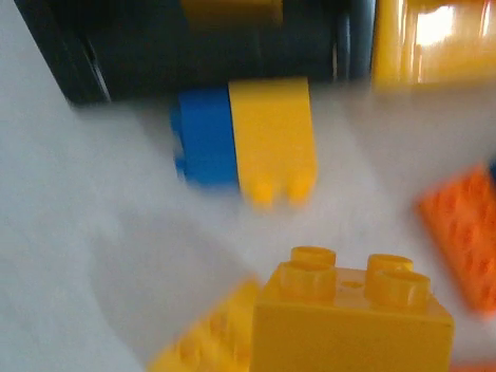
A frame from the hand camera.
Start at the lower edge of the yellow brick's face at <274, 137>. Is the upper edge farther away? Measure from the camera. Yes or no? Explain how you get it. Normal (right, down, forward): x=-0.07, y=-0.19, z=-0.98
Result: Yes.
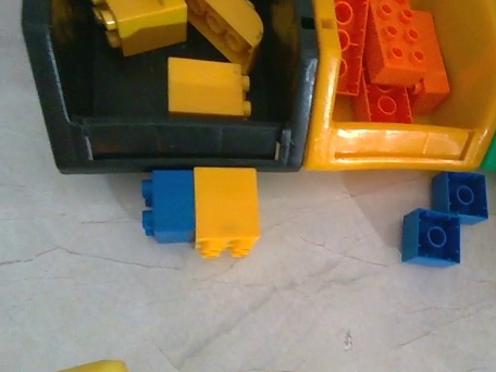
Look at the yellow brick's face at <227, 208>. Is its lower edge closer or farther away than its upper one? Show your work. Normal (right, down, forward): x=0.14, y=-0.31, z=-0.94
Result: Closer.
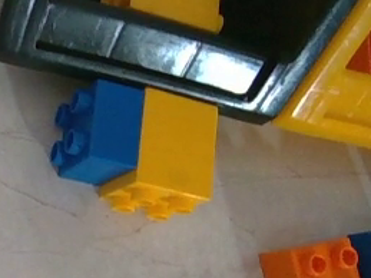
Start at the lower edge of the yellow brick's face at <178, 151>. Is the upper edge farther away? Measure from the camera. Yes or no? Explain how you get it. Normal (right, down, forward): x=0.54, y=-0.26, z=-0.80
Result: Yes.
